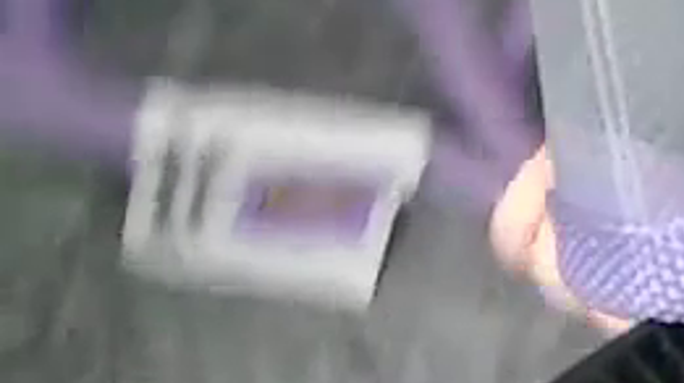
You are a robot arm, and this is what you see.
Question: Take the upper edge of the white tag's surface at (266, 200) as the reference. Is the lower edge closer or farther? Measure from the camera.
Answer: Farther.

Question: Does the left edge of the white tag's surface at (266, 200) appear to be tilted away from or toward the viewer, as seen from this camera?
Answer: Away.

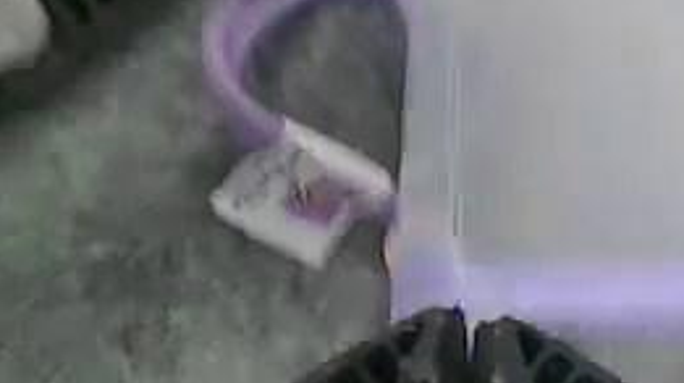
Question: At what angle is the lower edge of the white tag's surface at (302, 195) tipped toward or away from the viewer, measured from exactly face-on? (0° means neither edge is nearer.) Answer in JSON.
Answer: {"direction": "toward", "degrees": 8}

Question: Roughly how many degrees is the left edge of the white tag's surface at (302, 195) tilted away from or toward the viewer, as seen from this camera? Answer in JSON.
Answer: {"direction": "none", "degrees": 0}

